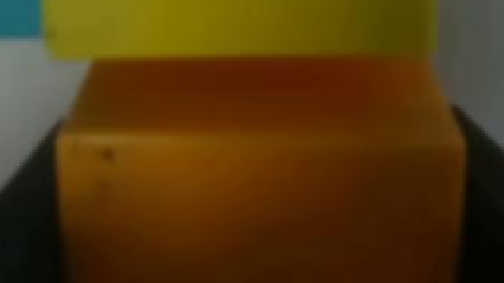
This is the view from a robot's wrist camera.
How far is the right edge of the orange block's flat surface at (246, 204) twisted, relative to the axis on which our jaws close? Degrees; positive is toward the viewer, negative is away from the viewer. 2
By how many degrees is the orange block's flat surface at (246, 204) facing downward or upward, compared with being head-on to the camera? Downward by 29°
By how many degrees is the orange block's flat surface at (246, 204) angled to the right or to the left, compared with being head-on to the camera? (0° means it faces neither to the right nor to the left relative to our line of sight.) 0°
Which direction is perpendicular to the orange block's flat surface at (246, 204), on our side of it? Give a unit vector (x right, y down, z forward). (0.01, 0.42, -0.91)
